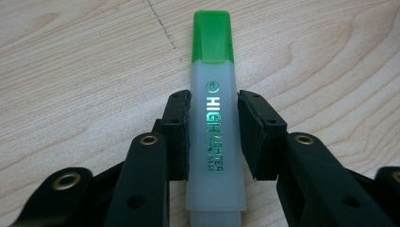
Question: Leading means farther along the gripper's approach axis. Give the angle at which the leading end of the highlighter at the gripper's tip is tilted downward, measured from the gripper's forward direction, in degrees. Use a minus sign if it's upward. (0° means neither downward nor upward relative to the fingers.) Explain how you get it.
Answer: Ends: upper (211, 10); lower (216, 226)
Axis, lower to upper (right, down, forward): [0.01, -0.90, 0.43]
Fingers: [0.00, -0.30, 0.95]
Result: -47

